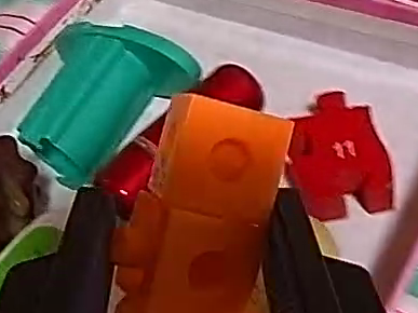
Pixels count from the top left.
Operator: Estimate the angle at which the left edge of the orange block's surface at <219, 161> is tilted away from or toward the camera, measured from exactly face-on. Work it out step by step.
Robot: Normal (right, down, forward): [0.07, 0.04, -1.00]
Result: Toward by 5 degrees.
